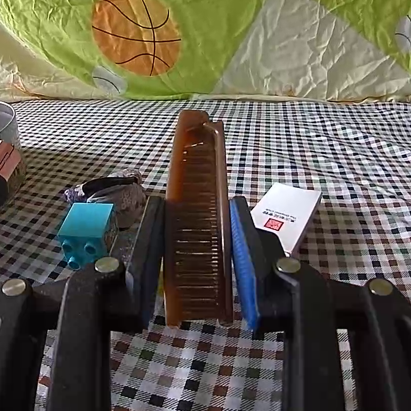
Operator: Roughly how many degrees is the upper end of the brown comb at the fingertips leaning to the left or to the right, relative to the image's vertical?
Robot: right by 1 degree
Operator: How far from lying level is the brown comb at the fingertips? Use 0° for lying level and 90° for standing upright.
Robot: 28 degrees
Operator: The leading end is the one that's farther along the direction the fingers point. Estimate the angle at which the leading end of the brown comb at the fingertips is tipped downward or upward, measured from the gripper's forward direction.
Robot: up by 34 degrees
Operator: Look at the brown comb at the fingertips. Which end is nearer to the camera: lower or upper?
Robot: lower
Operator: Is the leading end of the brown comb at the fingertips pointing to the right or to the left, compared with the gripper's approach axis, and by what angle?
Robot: right by 1 degree
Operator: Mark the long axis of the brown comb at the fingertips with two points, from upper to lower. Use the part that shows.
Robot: (198,110) and (194,326)
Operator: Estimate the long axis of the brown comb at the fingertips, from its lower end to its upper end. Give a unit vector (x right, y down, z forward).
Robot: [0.00, -0.90, 0.44]
